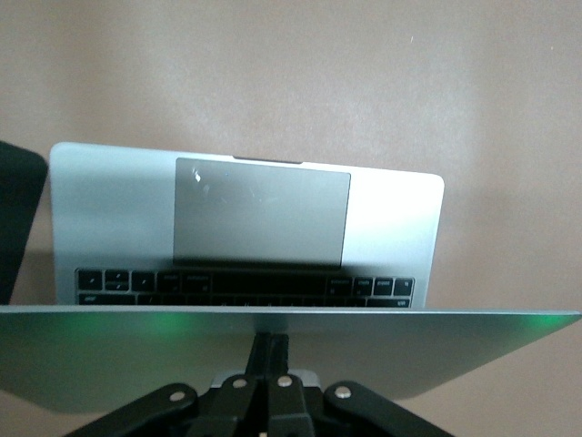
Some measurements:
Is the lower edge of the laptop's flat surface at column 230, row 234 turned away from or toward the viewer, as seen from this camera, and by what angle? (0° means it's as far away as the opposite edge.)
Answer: 12° away
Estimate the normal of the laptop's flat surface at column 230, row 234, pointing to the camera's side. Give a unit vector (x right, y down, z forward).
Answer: (0.17, 0.16, -0.97)
